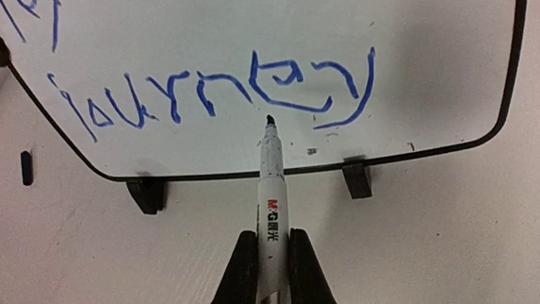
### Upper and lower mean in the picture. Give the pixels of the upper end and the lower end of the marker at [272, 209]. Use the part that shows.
[271, 115] and [272, 302]

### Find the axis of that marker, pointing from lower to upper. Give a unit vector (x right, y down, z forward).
(0.00, -0.67, 0.75)

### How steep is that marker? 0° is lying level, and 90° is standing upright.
30°

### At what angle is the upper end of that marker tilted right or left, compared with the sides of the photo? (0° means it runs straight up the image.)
0°

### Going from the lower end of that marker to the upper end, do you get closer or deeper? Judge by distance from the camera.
Deeper

